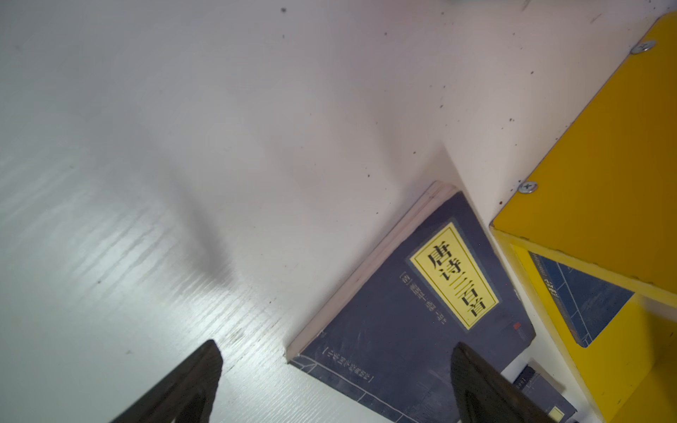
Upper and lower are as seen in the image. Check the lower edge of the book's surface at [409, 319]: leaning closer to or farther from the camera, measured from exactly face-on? farther
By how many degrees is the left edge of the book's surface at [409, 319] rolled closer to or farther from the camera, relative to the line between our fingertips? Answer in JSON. {"direction": "closer", "degrees": 18}
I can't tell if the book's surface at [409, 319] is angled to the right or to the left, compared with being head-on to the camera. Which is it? right
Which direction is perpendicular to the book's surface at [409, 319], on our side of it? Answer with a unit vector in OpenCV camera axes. (0.32, 0.28, -0.90)
